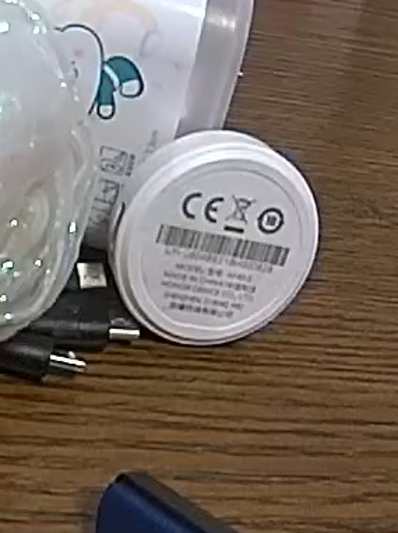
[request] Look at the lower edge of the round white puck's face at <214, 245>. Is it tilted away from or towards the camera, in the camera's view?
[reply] away from the camera
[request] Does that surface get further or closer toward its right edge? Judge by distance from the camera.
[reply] further
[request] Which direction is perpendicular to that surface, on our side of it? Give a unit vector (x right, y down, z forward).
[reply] x=0.27, y=0.51, z=-0.81
